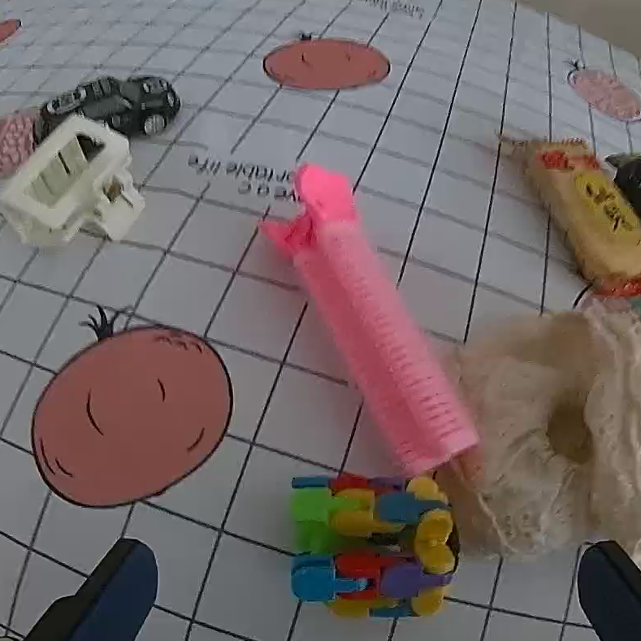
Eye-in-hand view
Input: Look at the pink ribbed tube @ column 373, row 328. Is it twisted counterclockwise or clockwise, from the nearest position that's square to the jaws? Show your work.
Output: Ends: upper column 290, row 171; lower column 454, row 488
Axis, lower to upper (right, down, forward): x=-0.39, y=-0.82, z=0.42
Fingers: x=0.08, y=-0.10, z=0.99
Result: CCW
